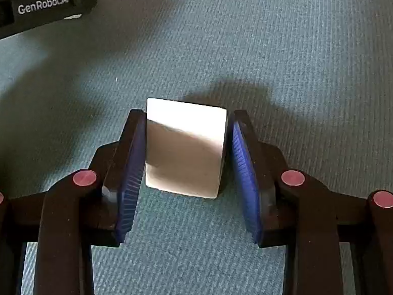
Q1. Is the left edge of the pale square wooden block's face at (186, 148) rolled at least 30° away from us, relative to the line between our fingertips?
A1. no

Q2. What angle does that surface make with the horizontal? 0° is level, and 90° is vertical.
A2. 46°

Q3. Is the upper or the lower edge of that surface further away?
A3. lower

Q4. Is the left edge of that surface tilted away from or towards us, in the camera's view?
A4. away

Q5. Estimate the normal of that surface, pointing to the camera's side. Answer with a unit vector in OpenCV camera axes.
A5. (-0.22, 0.43, -0.88)

